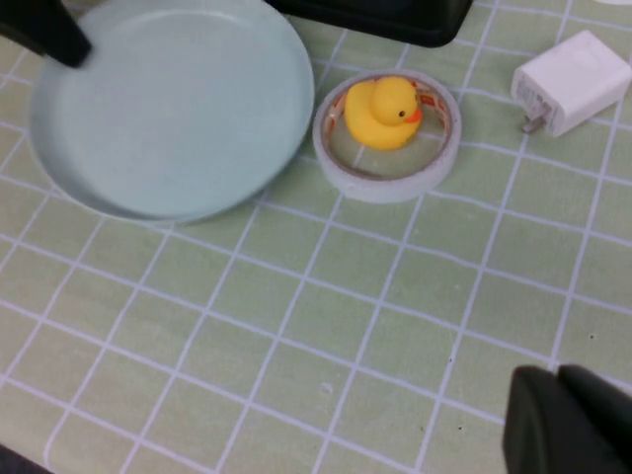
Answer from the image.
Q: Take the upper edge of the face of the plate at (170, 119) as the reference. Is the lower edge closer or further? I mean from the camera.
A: Closer
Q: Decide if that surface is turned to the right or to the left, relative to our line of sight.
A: Left
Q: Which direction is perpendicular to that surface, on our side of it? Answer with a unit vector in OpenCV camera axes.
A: x=-0.12, y=-0.45, z=-0.89
